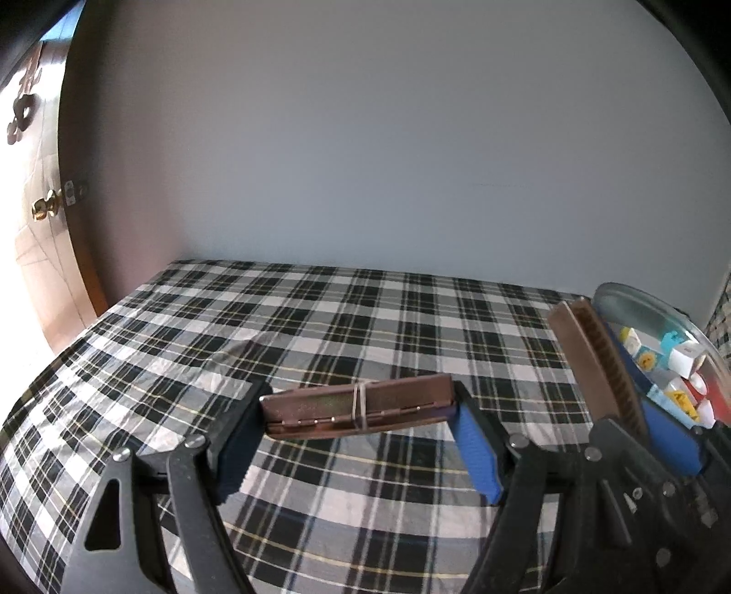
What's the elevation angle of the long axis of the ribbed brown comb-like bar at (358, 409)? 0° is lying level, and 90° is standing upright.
7 degrees
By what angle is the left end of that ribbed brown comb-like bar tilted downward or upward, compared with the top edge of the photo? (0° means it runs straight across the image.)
7 degrees down
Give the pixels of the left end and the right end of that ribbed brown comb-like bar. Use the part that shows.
(261, 418) and (454, 393)
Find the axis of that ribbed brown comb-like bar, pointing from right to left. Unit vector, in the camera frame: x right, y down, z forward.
x=-0.99, y=0.14, z=-0.04
